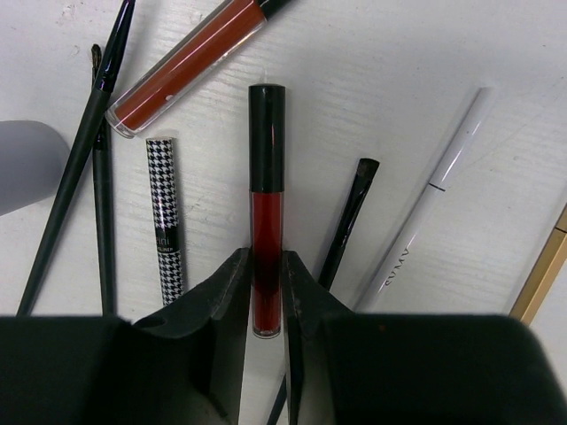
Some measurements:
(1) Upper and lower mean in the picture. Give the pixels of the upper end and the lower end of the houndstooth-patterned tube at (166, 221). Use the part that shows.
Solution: (159, 138) and (174, 304)
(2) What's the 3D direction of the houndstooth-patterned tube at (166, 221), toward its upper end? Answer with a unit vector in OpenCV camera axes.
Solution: x=0.02, y=-0.96, z=-0.29
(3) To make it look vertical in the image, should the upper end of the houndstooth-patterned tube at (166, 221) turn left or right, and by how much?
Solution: Turn it 5° right
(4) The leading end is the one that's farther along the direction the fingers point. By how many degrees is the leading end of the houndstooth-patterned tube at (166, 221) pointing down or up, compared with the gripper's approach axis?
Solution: 57° up
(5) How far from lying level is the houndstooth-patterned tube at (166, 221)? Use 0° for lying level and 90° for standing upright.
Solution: 1°
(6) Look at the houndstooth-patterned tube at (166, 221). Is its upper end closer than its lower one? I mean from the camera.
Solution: Yes
